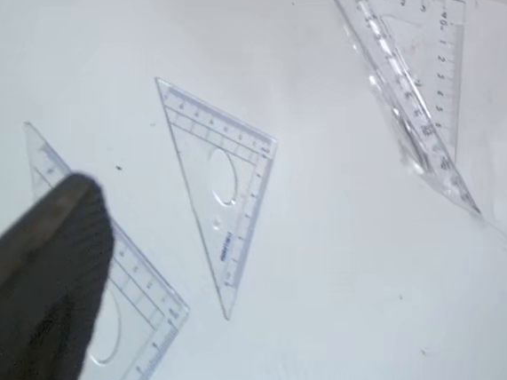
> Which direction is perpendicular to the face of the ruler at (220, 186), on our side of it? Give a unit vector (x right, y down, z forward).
(0.54, -0.03, -0.84)
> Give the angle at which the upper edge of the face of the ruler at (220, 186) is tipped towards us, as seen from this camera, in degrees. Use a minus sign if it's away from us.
-2
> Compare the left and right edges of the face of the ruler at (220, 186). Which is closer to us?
The left edge
